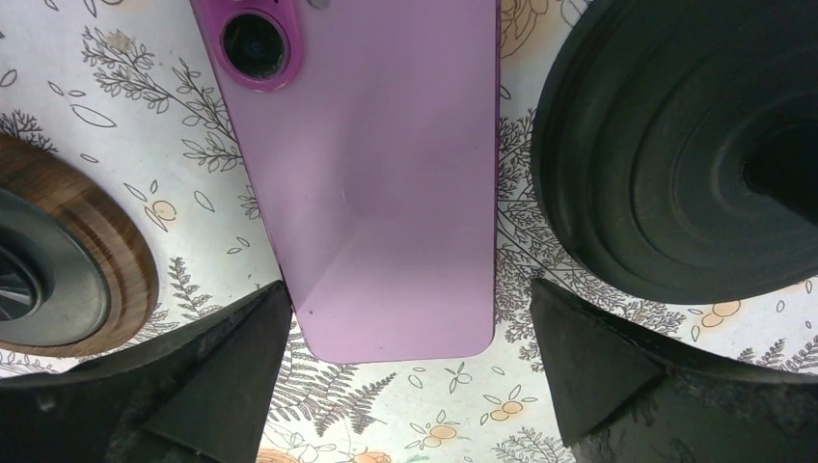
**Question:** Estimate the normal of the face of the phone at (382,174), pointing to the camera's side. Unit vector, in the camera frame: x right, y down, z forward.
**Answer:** (-0.02, 0.53, -0.85)

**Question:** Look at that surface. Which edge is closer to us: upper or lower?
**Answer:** Upper.

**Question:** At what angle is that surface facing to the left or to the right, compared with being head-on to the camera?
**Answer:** Left by 5°.

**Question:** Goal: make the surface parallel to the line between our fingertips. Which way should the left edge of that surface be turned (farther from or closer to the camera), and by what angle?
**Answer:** Turn it closer to the camera by 1°.

